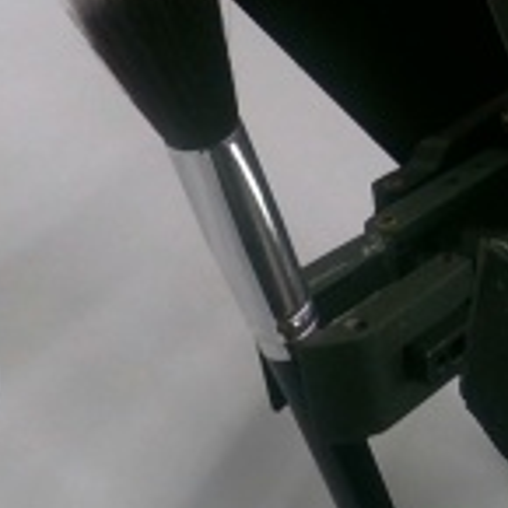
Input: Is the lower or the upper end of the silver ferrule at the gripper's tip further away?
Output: the lower end
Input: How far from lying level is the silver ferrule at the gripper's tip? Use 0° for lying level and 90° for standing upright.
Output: 31°
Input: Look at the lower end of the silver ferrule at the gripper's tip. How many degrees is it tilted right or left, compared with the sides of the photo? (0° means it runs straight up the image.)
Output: right by 24°
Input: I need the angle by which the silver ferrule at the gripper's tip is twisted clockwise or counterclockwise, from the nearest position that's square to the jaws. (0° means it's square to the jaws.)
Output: counterclockwise by 25°
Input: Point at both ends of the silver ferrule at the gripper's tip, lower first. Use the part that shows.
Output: (298, 353) and (202, 135)
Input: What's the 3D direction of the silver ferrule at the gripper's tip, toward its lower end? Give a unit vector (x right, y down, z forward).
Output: x=0.35, y=0.78, z=0.52
